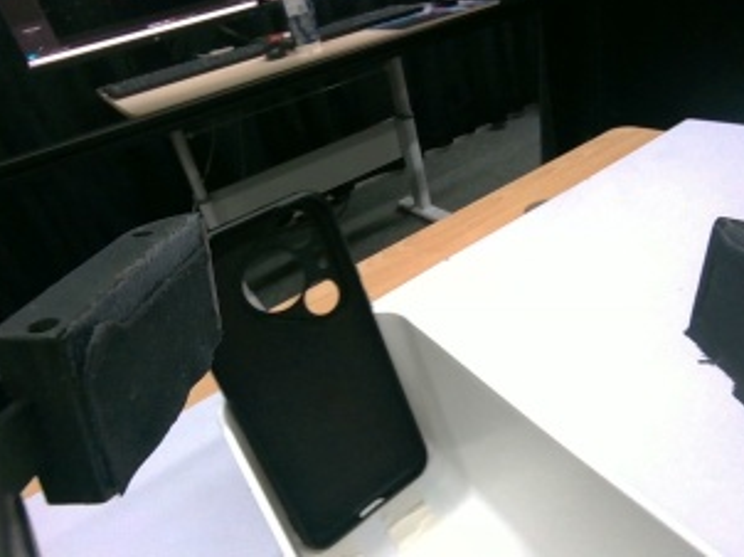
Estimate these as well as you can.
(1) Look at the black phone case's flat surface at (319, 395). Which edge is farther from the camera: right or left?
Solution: right
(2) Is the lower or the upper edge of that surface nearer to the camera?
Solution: upper
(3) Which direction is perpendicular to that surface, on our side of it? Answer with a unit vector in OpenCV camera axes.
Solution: [0.45, 0.15, -0.88]
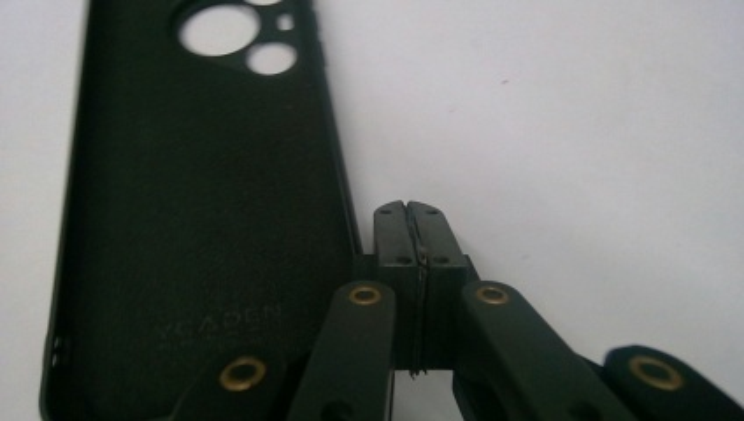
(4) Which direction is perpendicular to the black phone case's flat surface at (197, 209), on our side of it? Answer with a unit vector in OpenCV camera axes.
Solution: [0.06, -0.40, -0.92]
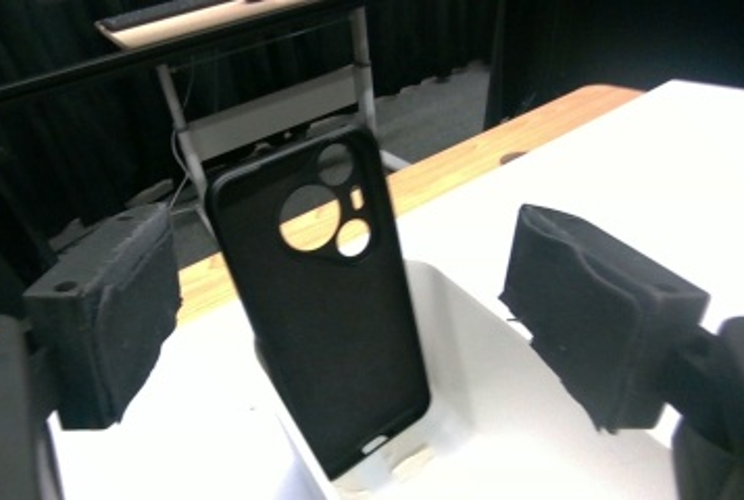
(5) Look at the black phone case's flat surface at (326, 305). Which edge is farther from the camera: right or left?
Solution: right
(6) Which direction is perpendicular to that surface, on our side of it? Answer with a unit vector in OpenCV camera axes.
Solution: [0.55, 0.26, -0.79]
